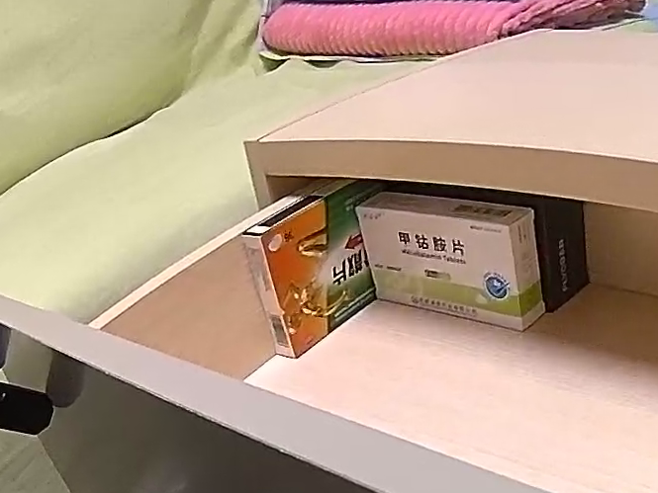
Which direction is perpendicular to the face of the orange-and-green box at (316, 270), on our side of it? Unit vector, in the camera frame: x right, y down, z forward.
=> x=0.60, y=0.11, z=-0.79
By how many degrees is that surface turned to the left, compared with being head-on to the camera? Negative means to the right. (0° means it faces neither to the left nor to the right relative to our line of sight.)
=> -37
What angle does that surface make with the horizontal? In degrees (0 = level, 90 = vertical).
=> 88°.
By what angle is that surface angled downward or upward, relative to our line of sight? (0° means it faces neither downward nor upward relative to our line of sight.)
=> 9° downward.
